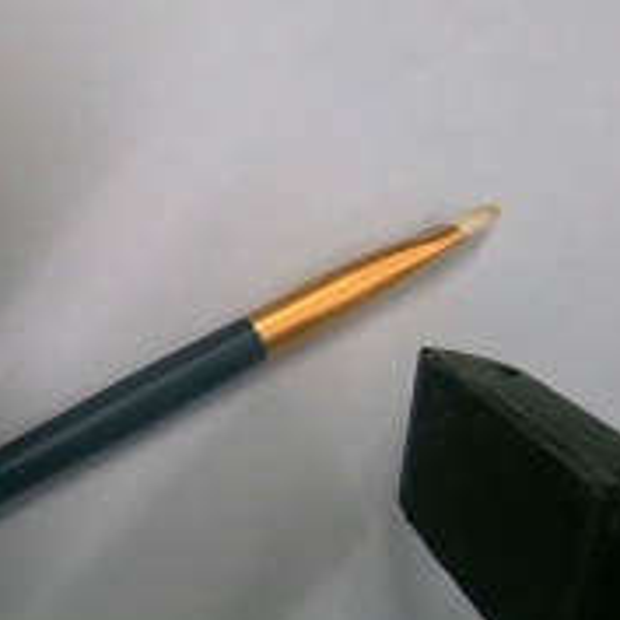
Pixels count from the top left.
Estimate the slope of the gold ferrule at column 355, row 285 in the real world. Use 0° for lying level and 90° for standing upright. 3 degrees
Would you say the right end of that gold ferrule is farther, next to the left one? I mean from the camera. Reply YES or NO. YES
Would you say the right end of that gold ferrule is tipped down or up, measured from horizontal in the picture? up
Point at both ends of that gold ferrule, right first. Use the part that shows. column 461, row 228 and column 259, row 337
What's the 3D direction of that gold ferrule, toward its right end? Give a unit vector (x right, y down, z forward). [0.80, -0.44, 0.40]
